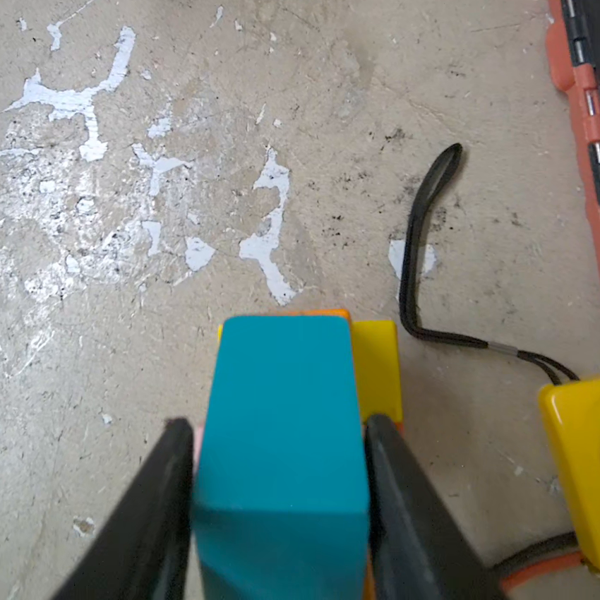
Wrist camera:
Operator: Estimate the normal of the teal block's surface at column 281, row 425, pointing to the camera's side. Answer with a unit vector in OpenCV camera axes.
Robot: (0.02, -0.76, -0.65)
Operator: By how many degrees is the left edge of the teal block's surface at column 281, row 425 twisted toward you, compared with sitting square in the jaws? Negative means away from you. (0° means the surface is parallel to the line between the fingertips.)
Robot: -1
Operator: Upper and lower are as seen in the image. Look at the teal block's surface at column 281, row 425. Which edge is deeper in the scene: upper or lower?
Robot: Upper.
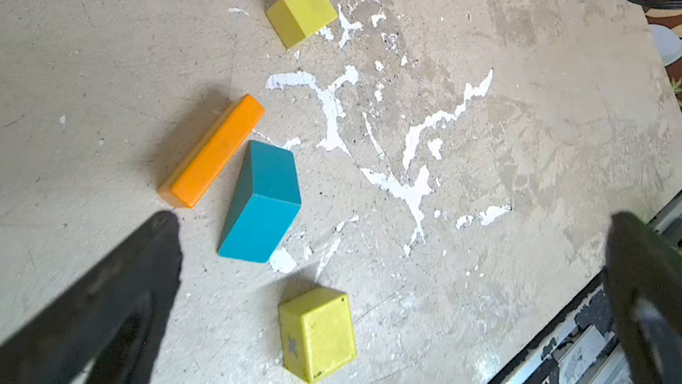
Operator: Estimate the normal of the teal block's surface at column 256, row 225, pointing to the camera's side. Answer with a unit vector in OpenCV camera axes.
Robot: (0.21, 0.66, -0.72)
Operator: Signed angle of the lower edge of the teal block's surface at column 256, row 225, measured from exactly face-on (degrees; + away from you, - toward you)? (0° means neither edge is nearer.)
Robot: 44
